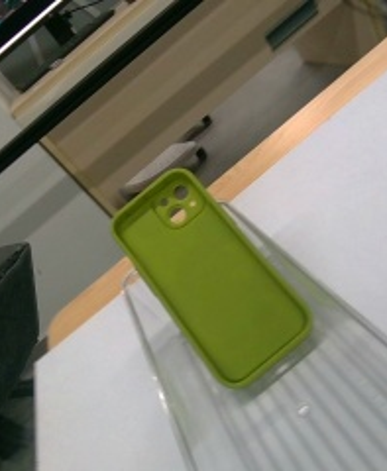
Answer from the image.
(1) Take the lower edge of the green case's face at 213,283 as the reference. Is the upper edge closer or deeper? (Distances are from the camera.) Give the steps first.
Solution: Normal (right, down, forward): [-0.24, -0.25, -0.94]
Result: Deeper
